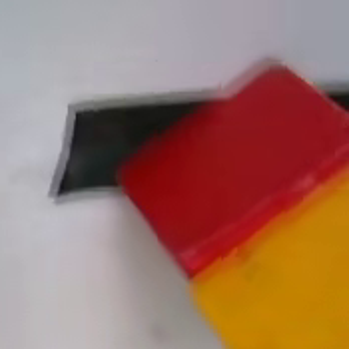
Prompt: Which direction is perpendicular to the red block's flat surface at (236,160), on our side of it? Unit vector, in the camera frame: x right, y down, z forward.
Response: [-0.40, -0.64, -0.65]

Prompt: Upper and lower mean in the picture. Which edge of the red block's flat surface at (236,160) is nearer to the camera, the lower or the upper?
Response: the lower edge

